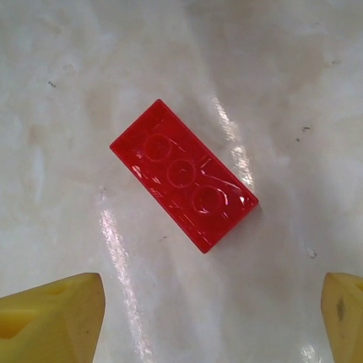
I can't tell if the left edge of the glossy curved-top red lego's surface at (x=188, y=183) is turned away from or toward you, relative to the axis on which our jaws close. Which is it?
Away from me
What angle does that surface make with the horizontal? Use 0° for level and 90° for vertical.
0°
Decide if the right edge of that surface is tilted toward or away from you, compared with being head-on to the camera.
Toward me
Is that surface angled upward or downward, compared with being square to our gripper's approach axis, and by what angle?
34° upward
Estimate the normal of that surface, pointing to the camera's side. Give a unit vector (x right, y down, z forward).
(-0.23, -0.10, -0.97)
